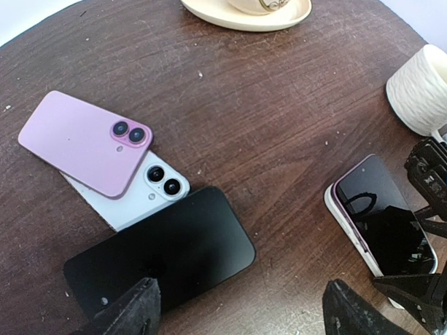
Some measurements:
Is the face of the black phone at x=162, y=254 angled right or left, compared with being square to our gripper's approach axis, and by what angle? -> 15° right
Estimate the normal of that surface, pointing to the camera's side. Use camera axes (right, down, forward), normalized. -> [0.13, -0.28, -0.95]
